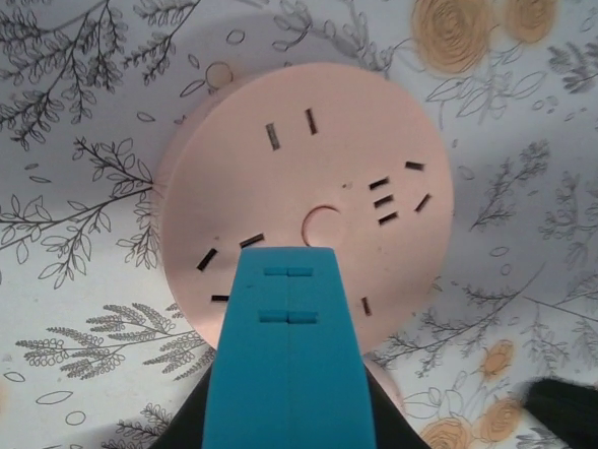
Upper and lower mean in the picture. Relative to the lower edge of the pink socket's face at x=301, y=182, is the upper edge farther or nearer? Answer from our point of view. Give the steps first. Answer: Normal (right, down, forward): x=0.38, y=0.24, z=-0.89
Result: nearer
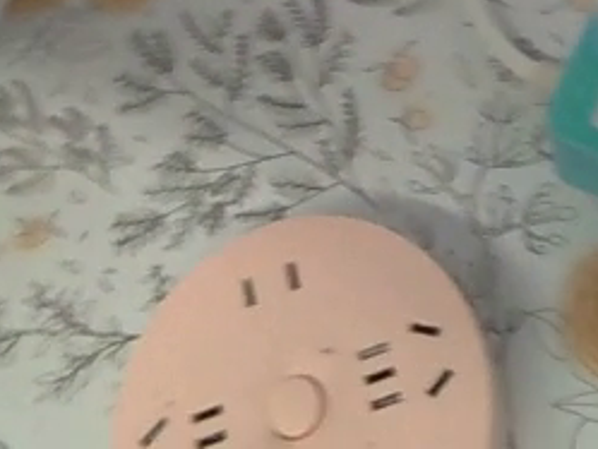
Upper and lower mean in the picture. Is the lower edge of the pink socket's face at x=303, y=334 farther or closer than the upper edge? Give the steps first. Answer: Normal (right, down, forward): x=-0.30, y=-0.36, z=-0.89
Result: closer
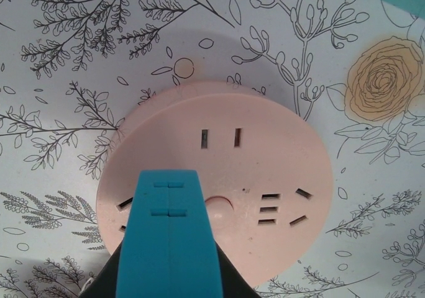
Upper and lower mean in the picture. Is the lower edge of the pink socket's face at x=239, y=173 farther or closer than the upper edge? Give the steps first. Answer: Normal (right, down, forward): x=0.21, y=0.41, z=-0.89
Result: farther
